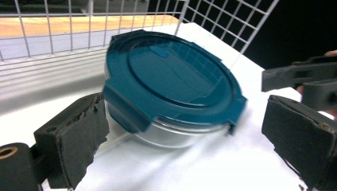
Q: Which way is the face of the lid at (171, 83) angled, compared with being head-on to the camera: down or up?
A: up
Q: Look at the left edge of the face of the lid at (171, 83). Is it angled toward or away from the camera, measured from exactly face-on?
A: toward the camera
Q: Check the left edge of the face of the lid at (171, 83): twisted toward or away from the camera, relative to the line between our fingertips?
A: toward the camera
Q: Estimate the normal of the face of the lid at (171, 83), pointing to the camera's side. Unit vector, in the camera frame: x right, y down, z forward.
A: x=0.32, y=-0.68, z=-0.66
